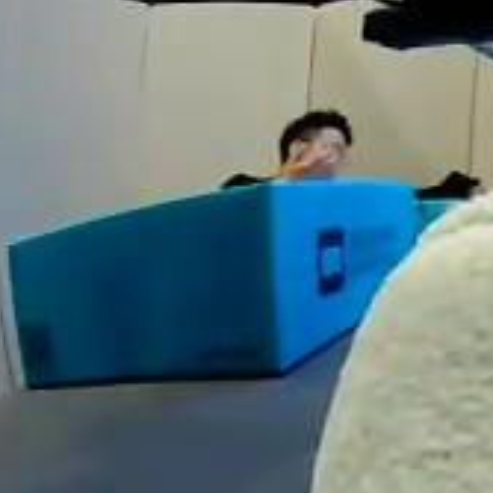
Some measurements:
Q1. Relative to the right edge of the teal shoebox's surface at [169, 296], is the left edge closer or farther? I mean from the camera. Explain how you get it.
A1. Normal (right, down, forward): [-0.49, 0.13, -0.86]
Result: farther

